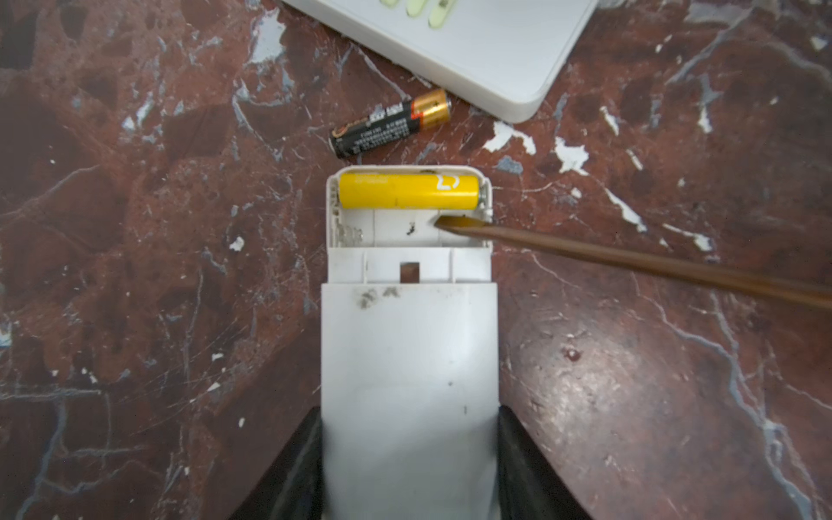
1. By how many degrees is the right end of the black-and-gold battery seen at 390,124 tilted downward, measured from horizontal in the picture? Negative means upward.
-22
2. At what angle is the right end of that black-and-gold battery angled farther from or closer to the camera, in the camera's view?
5° closer to the camera.
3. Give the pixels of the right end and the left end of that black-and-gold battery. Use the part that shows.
450,101 and 332,148
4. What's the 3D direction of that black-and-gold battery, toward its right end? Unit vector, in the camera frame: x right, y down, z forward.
(0.95, -0.29, -0.13)
